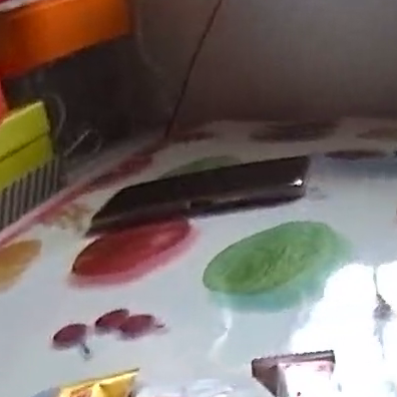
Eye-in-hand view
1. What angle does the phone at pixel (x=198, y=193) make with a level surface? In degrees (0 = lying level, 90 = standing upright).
0 degrees.
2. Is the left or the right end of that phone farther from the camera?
Left.
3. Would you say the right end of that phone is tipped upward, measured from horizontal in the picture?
Yes.
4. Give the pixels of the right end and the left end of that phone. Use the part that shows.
(x=312, y=176) and (x=86, y=218)
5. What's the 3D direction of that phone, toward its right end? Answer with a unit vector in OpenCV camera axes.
(0.95, -0.16, -0.27)
